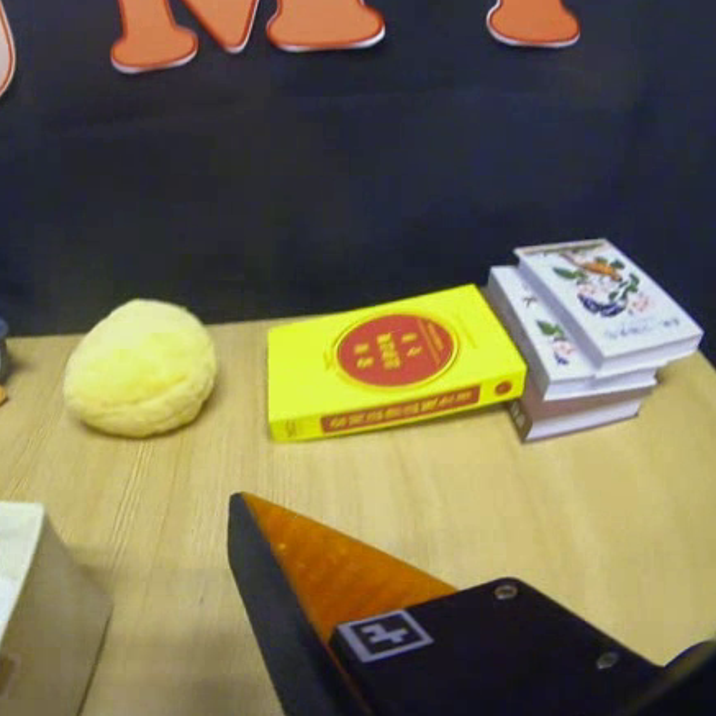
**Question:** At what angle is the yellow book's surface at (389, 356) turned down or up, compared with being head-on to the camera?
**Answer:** 50° up

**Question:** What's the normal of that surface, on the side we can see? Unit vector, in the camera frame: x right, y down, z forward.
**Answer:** (-0.12, -0.76, -0.64)

